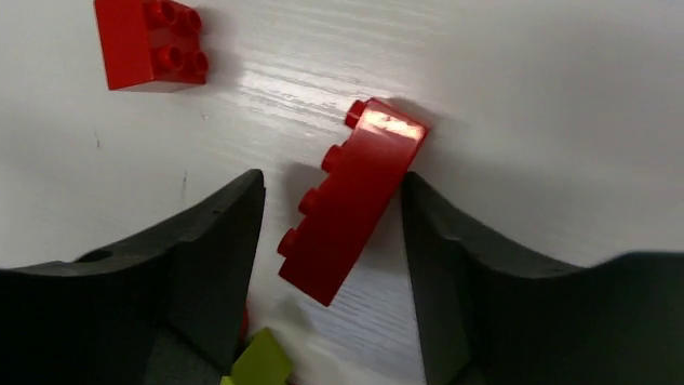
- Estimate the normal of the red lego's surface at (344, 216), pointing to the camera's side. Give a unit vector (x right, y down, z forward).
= [-0.25, 0.21, -0.95]
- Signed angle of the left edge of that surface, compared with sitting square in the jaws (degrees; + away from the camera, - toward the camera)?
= 13
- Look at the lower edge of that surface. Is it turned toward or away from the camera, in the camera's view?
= Away.
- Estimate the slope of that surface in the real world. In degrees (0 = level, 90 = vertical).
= 1 degree.
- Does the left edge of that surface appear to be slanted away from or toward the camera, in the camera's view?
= Away.
